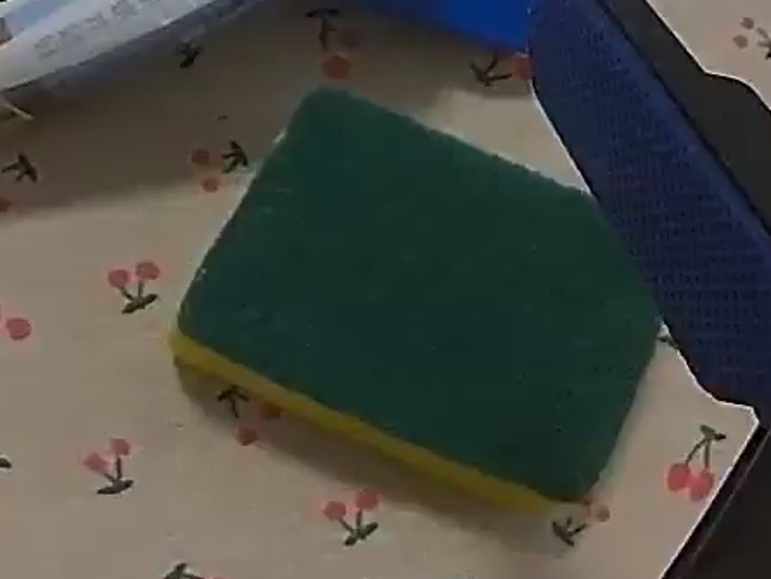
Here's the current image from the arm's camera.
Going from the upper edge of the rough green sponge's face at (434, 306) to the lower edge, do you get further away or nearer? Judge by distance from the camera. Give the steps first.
Normal (right, down, forward): x=0.17, y=-0.21, z=-0.96
Result: nearer

